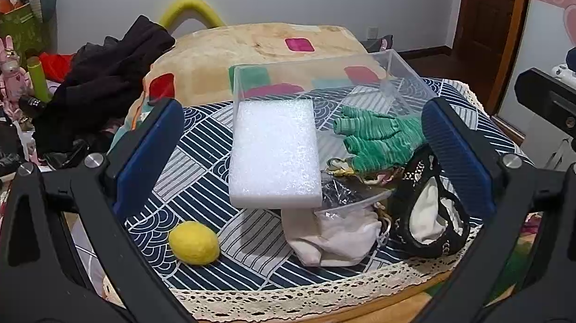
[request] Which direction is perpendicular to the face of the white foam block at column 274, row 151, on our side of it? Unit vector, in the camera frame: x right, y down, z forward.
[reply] [-0.02, -0.55, -0.84]
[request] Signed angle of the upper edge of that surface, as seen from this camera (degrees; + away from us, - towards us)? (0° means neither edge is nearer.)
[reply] 35
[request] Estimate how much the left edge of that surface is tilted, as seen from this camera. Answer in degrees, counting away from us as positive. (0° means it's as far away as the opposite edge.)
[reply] 3
